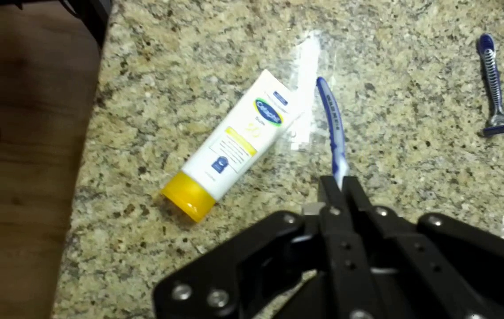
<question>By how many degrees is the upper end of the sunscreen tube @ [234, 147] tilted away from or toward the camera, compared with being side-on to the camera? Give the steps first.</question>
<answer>Ends: upper [287, 88]; lower [179, 208]
Axis, lower to upper (right, down, forward): [0.60, -0.72, 0.35]
Result: 21 degrees away</answer>
